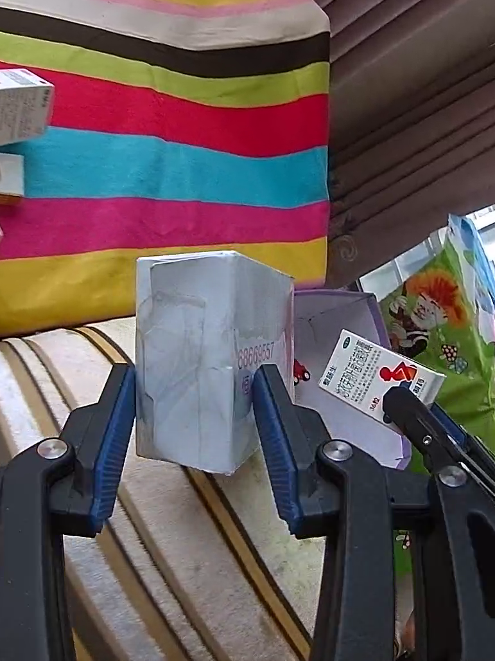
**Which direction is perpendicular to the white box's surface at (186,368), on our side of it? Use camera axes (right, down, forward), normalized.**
[-0.28, 0.03, -0.96]

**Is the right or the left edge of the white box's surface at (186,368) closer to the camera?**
Right.

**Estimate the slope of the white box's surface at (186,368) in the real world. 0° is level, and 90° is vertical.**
64 degrees.

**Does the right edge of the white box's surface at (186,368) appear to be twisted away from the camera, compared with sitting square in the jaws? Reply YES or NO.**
NO

